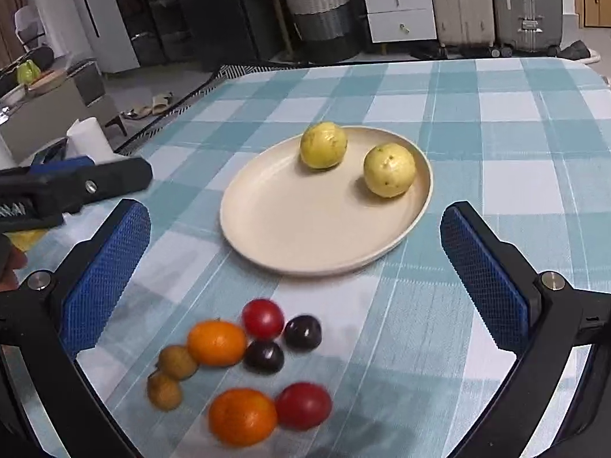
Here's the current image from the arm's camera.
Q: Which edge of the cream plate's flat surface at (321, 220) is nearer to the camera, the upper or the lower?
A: Lower.
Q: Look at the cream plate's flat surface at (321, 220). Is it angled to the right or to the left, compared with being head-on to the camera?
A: Left.
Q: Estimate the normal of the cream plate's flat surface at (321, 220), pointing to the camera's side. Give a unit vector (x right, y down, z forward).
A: [-0.23, -0.67, -0.71]
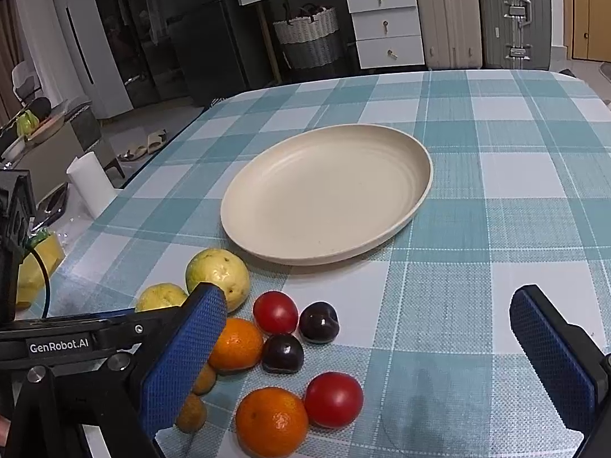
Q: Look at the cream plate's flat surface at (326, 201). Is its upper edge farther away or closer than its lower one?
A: Farther away.
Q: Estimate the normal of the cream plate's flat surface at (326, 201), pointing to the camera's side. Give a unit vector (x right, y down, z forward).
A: [-0.29, -0.69, -0.66]
